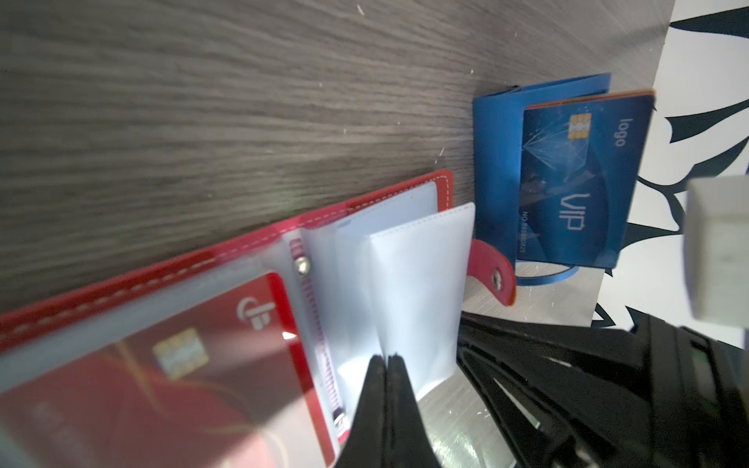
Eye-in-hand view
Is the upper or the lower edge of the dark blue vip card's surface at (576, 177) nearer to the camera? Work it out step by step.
Normal (right, down, forward): [-0.43, 0.47, -0.77]
Result: upper

